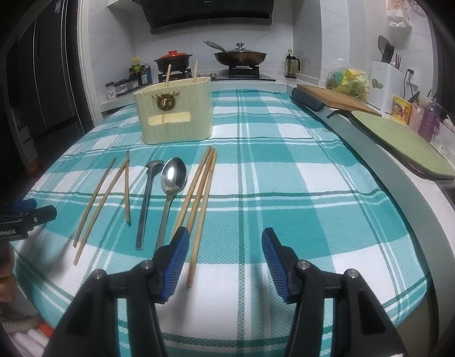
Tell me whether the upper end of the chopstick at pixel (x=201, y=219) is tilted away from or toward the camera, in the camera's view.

Away.

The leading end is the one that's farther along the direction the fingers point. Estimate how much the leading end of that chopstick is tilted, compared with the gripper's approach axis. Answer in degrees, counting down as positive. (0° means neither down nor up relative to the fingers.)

-25

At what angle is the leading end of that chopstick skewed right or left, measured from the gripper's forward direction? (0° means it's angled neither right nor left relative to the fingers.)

4° right.

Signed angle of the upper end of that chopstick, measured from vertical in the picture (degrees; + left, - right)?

-11

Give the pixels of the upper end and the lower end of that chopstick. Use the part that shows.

(x=215, y=151) and (x=188, y=287)

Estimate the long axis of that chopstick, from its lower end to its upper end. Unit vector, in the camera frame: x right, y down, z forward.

(0.05, -0.62, 0.79)

